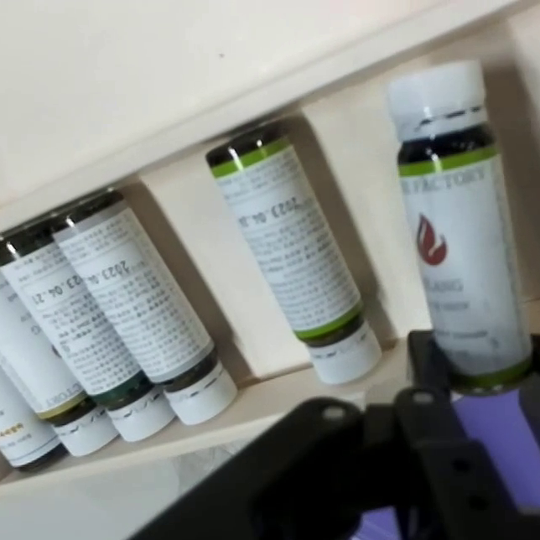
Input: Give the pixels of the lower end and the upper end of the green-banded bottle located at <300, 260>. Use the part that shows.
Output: <354, 380> and <242, 135>
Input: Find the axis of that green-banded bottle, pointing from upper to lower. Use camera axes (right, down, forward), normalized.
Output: x=0.41, y=0.88, z=0.24
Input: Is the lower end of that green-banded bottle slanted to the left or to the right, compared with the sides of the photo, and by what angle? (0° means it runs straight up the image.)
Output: right by 25 degrees
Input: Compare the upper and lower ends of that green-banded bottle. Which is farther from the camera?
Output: lower
